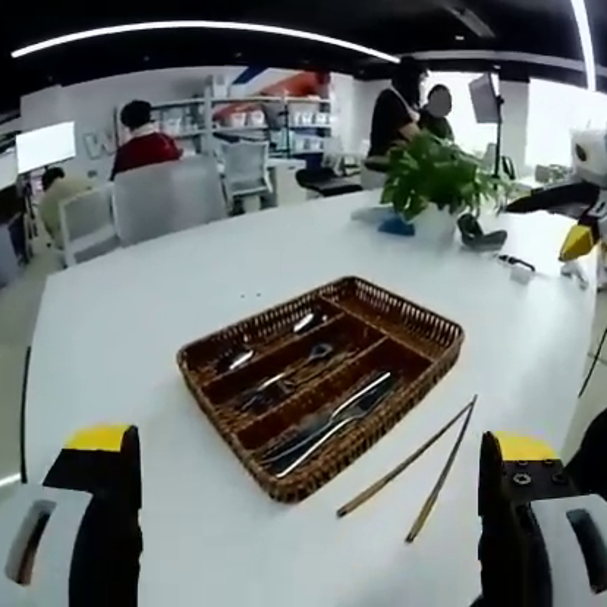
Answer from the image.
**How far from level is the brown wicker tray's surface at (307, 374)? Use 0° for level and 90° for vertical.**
1°.

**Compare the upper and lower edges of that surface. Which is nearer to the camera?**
The lower edge.

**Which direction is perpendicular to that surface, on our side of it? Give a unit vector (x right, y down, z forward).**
(-0.03, -0.84, -0.55)

